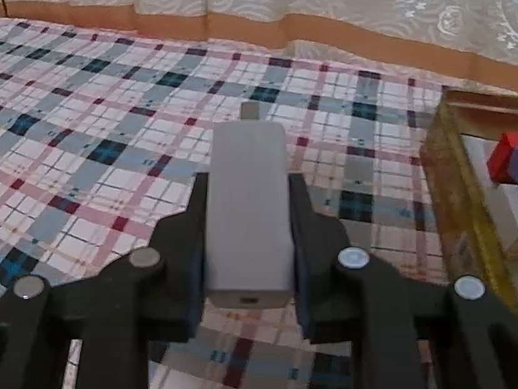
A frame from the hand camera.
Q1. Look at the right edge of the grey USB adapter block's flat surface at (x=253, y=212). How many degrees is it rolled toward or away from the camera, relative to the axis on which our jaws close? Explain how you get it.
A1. Normal (right, down, forward): x=-0.01, y=-0.42, z=-0.91
Line between the fingertips: x=1.00, y=0.00, z=0.04
Result: Toward by 3 deg.

